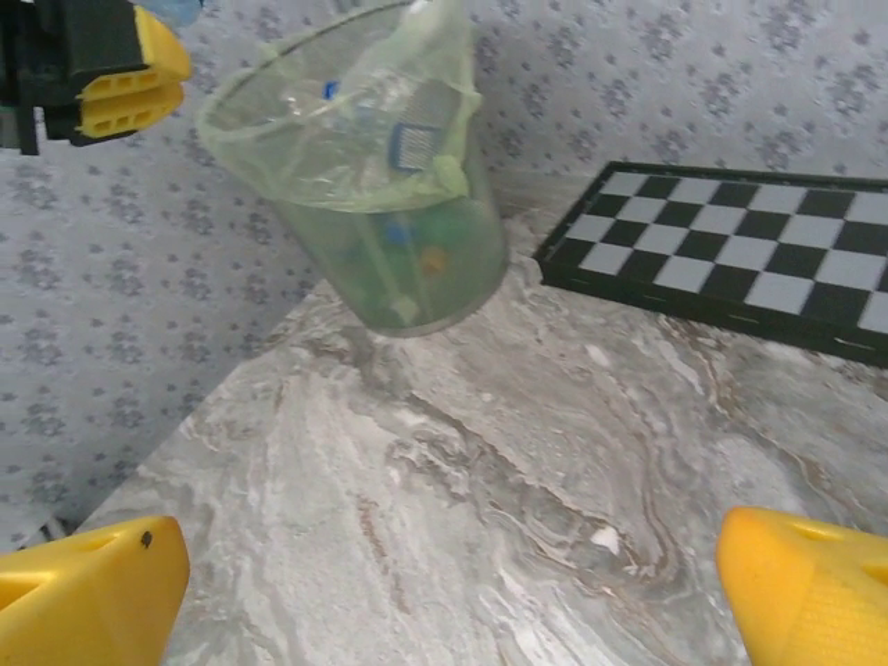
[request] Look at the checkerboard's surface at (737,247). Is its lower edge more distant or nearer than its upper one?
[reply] Nearer
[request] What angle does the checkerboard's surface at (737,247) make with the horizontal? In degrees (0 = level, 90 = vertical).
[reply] 0 deg
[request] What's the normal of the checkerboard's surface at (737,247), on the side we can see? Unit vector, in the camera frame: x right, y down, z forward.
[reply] (-0.36, -0.66, -0.67)
